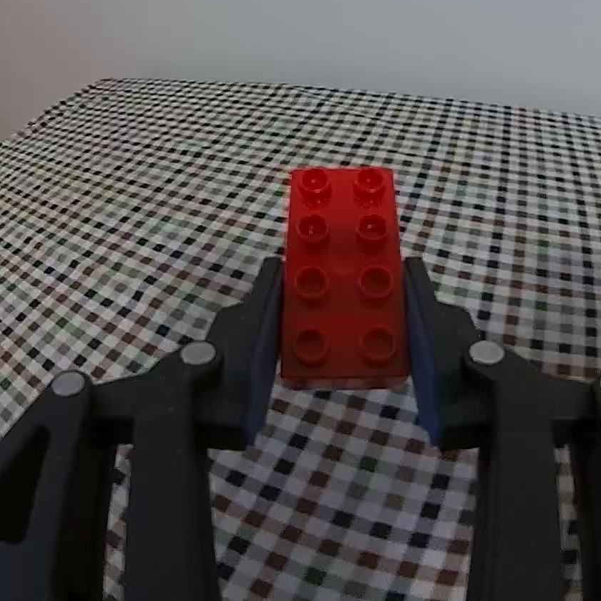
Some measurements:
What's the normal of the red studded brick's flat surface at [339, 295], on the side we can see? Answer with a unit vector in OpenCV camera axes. x=-0.14, y=-0.37, z=-0.92
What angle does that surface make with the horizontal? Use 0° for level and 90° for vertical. 18 deg
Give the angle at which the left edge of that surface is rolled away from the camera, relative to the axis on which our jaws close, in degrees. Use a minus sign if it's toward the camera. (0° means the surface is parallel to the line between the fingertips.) 4
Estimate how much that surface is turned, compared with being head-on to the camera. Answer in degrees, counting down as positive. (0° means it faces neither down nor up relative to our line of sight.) -22
